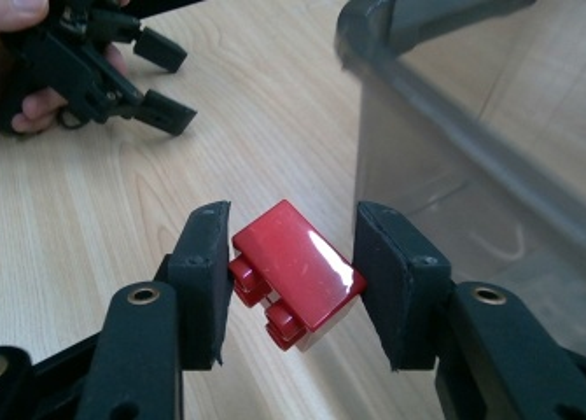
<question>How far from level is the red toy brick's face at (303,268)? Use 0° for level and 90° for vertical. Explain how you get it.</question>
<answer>Normal (right, down, forward): x=0.09, y=-0.53, z=-0.84
Up: x=0.01, y=-0.59, z=-0.81
Result: 5°</answer>
